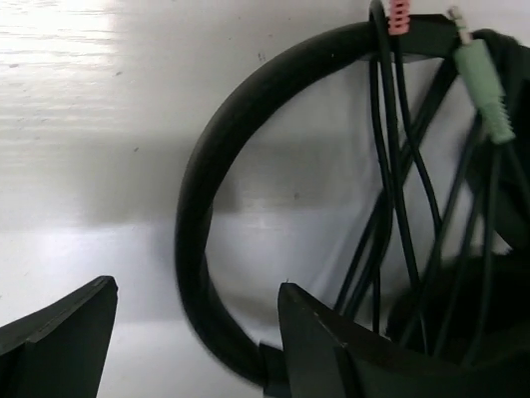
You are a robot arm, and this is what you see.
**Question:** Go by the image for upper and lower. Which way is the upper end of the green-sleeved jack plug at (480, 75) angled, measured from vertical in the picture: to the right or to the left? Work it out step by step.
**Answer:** Ends: upper (454, 6); lower (505, 142)
Result: To the left.

